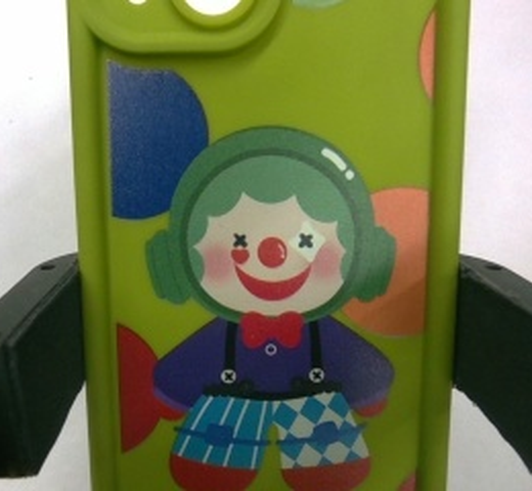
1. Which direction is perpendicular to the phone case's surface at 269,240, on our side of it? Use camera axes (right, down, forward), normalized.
x=0.09, y=0.14, z=-0.99
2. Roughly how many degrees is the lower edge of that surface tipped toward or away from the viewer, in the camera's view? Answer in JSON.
{"direction": "away", "degrees": 7}
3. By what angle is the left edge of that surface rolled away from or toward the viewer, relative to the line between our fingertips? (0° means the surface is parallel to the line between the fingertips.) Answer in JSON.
{"direction": "none", "degrees": 0}
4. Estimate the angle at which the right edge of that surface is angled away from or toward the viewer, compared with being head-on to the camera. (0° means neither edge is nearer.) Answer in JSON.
{"direction": "away", "degrees": 6}
